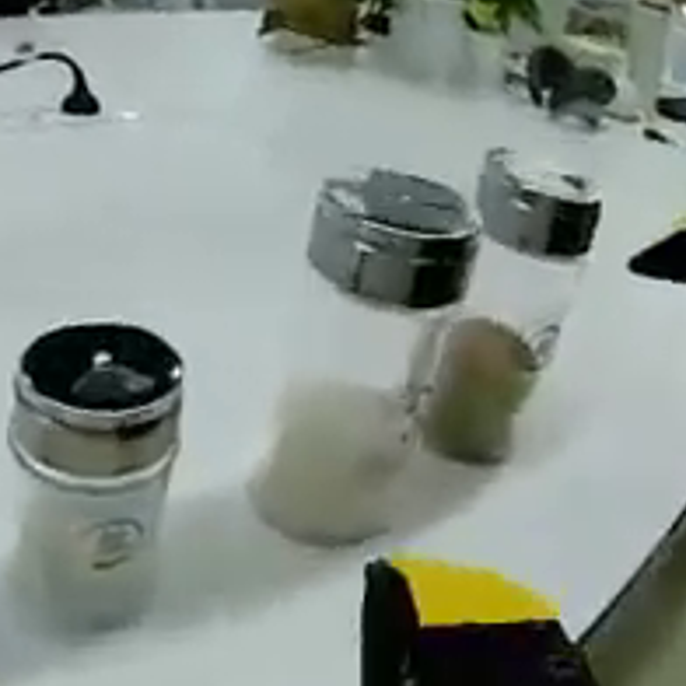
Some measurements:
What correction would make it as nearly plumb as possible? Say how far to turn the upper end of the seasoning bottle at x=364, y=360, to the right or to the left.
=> turn it right by 4 degrees
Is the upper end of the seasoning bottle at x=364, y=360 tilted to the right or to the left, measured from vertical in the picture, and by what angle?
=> right by 12 degrees
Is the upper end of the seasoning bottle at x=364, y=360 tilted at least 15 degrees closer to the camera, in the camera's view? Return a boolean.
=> true
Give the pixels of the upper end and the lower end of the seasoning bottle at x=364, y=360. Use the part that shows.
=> x=396, y=172 and x=315, y=544
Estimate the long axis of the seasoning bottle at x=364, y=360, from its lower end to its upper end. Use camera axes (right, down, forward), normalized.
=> [0.16, -0.85, -0.50]
